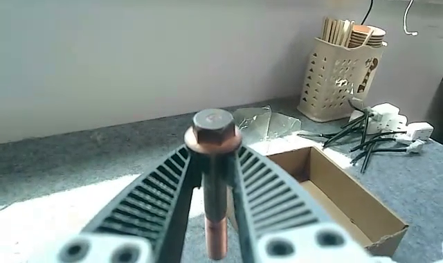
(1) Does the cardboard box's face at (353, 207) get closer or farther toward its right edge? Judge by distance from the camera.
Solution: Closer
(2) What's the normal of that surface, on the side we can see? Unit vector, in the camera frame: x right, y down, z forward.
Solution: x=-0.87, y=0.04, z=-0.48
